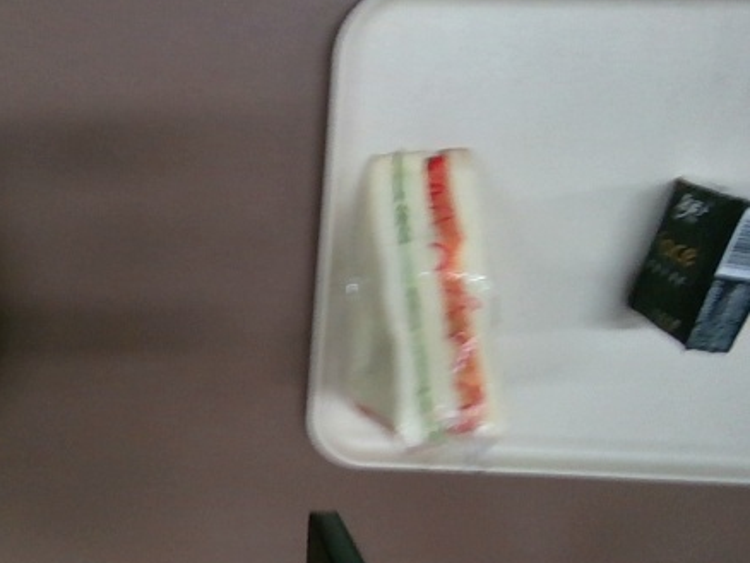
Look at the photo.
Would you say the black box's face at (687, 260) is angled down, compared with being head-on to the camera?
no

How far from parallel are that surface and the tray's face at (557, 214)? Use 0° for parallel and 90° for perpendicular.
85°

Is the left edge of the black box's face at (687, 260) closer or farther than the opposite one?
farther

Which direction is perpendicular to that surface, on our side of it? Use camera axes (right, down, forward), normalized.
(-0.95, -0.11, -0.30)

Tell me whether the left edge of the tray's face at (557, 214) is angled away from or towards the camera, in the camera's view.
towards

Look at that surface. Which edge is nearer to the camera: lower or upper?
upper

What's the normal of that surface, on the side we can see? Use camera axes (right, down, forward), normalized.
(0.16, 0.33, -0.93)

